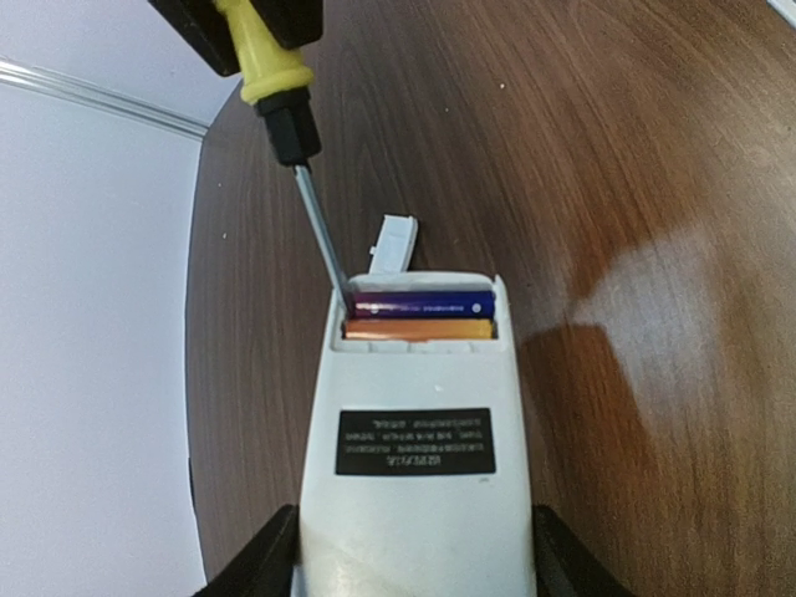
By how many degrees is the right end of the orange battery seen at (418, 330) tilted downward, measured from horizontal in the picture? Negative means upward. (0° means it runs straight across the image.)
0

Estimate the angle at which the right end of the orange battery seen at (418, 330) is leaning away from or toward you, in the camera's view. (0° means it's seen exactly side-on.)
0°

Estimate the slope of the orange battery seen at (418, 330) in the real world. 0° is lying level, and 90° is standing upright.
42°

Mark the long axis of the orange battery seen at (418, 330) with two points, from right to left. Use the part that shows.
(491, 329) and (345, 329)

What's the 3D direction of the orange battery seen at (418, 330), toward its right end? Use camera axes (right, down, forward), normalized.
[1.00, 0.00, -0.05]

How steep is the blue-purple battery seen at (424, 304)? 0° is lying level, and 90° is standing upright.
40°

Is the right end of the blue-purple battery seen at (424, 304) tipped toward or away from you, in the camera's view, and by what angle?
Toward by 1°

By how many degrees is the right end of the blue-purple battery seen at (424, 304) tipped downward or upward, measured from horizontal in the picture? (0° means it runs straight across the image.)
Up by 1°

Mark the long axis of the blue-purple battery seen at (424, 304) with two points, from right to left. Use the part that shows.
(494, 304) and (353, 305)

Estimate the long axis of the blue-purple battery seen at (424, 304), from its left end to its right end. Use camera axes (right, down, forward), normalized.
[1.00, -0.01, -0.08]

